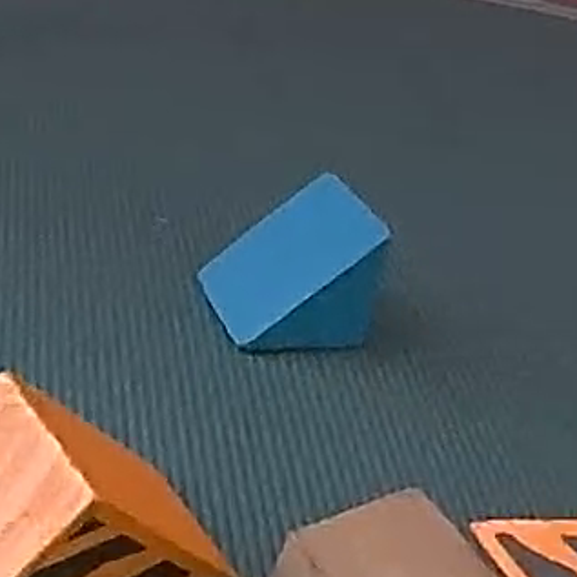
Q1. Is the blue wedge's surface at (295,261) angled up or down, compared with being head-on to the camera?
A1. Up

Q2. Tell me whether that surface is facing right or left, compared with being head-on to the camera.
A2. Left

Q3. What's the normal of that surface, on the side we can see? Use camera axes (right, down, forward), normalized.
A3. [-0.49, -0.59, -0.64]

